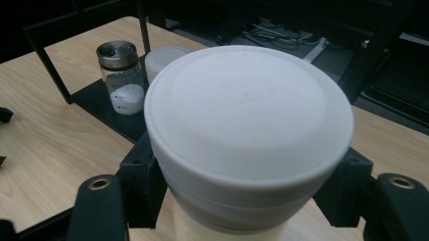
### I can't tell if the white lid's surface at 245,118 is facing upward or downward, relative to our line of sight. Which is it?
Up.

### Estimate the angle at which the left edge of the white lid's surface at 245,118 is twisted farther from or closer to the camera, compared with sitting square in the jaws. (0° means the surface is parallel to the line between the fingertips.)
Closer by 1 degree.

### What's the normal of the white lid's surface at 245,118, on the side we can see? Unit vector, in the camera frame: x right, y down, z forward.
(0.03, -0.63, -0.78)

